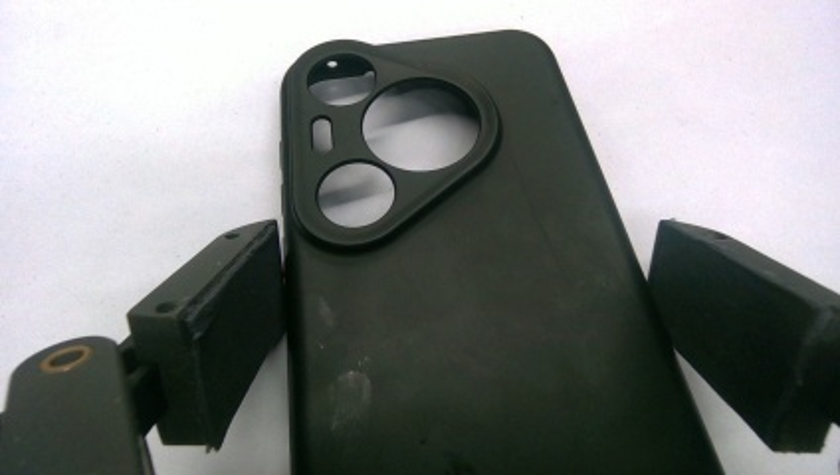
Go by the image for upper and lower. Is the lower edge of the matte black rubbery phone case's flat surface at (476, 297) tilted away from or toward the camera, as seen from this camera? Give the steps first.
Normal (right, down, forward): [0.00, -0.43, -0.90]
Result: Toward.

